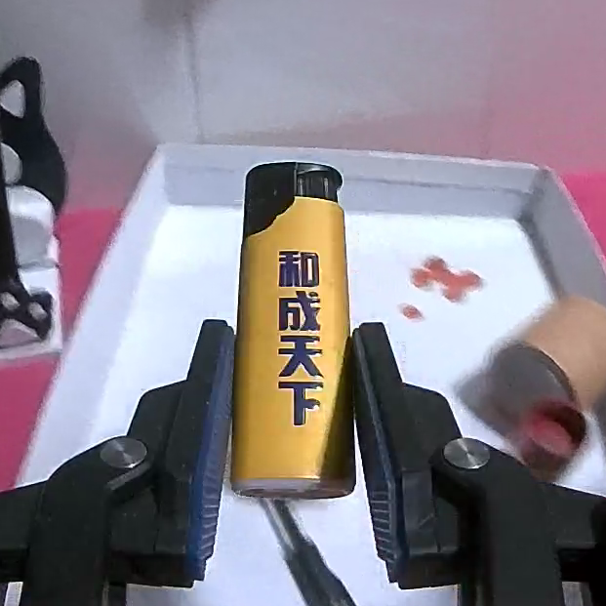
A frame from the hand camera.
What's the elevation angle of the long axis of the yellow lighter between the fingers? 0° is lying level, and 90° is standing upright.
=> 16 degrees
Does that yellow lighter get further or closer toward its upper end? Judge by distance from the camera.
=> Further
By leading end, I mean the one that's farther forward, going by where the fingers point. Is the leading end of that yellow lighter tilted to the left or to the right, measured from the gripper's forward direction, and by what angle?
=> 3 degrees right
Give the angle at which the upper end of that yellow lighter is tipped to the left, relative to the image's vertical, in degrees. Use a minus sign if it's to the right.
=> -2
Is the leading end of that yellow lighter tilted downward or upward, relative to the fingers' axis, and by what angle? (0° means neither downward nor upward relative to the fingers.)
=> 37 degrees up
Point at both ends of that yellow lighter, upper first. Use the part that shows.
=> 300,162 and 285,497
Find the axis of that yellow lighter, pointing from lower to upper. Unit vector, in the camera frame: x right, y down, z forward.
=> [0.03, -0.88, 0.48]
